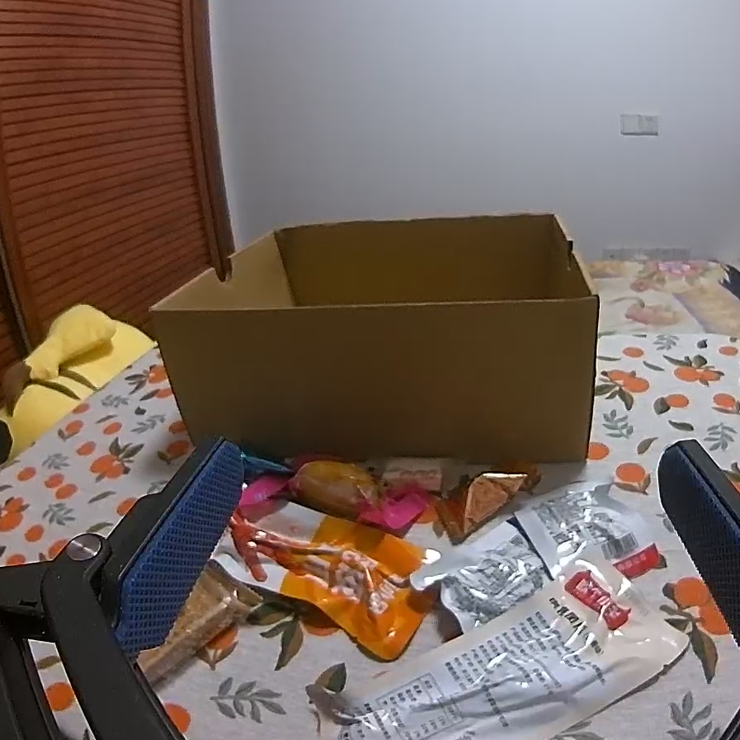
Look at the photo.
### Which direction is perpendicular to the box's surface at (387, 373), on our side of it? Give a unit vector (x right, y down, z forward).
[-0.22, 0.52, -0.82]

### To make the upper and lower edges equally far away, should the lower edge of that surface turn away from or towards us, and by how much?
Turn it towards us by 33 deg

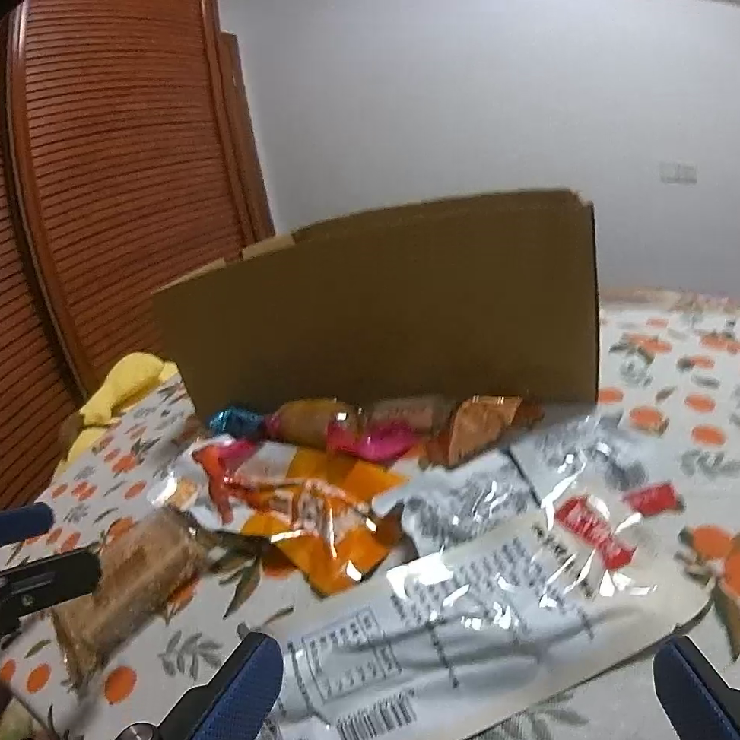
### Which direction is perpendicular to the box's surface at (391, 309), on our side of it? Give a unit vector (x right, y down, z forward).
[-0.31, 0.46, -0.84]

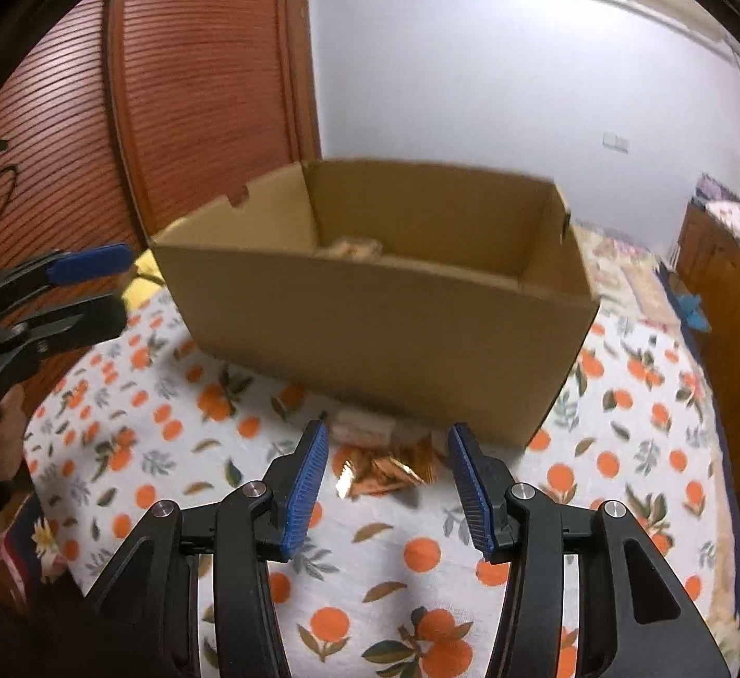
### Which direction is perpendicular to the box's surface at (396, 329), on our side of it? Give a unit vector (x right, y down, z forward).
[-0.39, 0.67, -0.64]

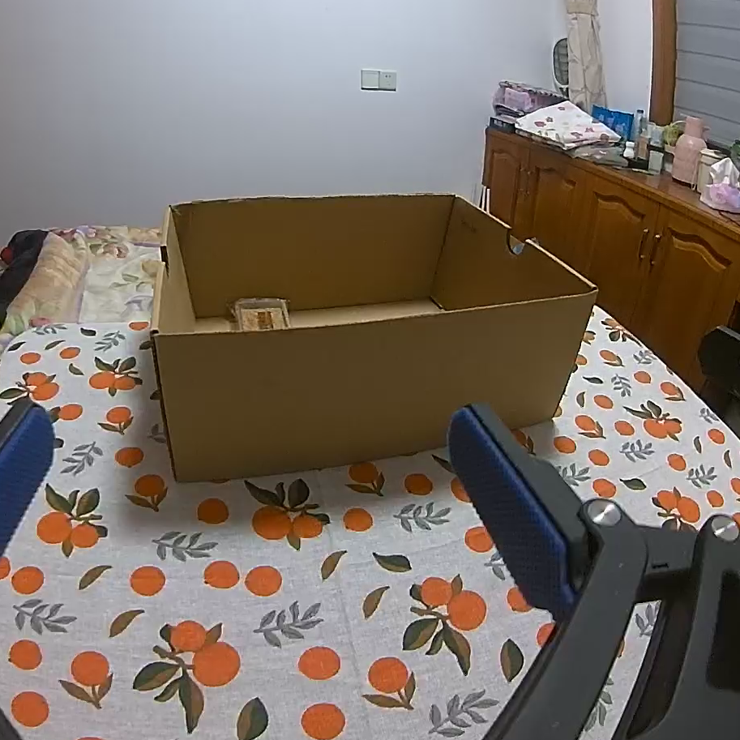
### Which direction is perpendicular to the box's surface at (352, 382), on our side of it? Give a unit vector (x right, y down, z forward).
[0.31, 0.61, -0.72]

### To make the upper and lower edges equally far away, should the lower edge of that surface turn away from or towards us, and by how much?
Turn it towards us by 41 deg

